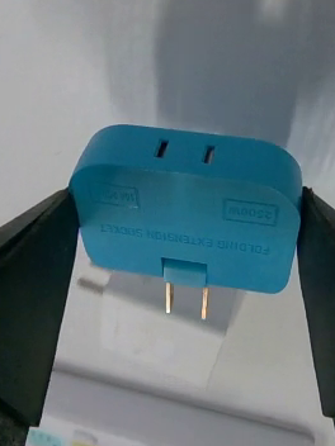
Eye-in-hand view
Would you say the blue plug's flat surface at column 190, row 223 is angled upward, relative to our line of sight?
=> no
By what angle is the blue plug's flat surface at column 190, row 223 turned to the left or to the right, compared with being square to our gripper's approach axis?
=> 10° left
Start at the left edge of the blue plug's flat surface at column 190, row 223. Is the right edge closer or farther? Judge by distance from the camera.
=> closer
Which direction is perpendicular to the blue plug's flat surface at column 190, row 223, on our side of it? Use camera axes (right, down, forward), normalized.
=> x=-0.23, y=0.75, z=-0.63
